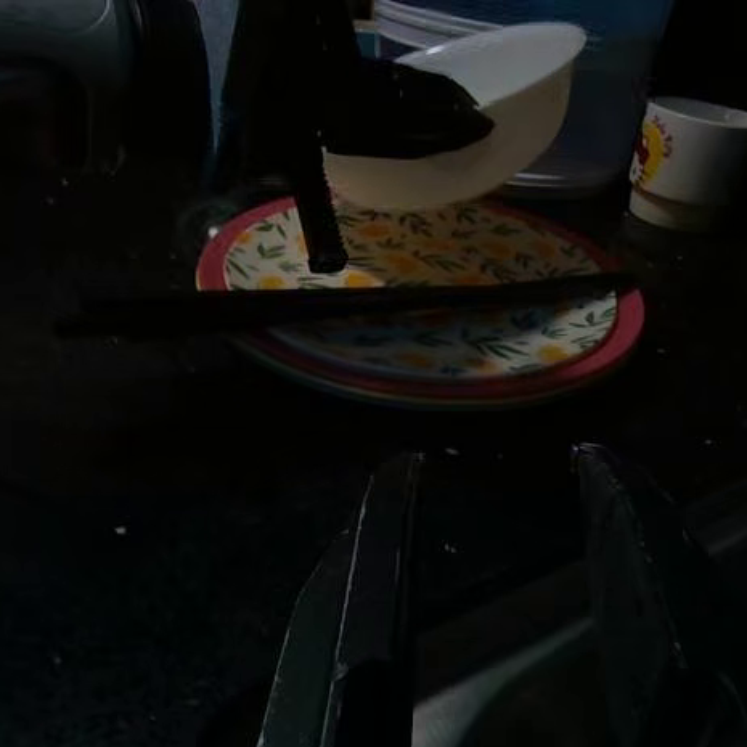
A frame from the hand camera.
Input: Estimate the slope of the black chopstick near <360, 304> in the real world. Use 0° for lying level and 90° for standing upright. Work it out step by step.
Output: Ends: left <53, 327>; right <635, 284>
Axis, right to left (right, down, forward): (-0.94, 0.12, -0.32)
Up: (0.07, -0.81, -0.59)
Result: 2 degrees
